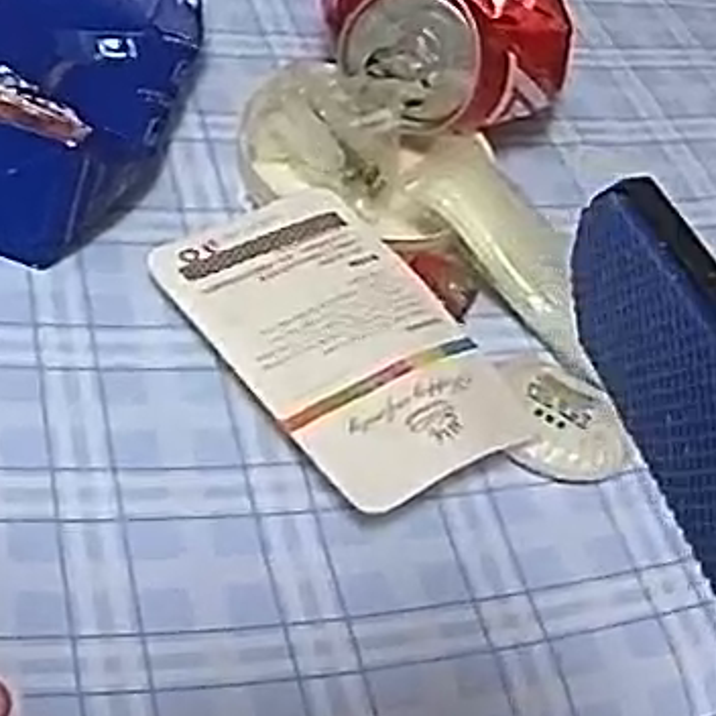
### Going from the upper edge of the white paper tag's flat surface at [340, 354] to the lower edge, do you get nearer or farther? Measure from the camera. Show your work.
Normal (right, down, forward): [0.18, -0.65, -0.74]
Result: Nearer

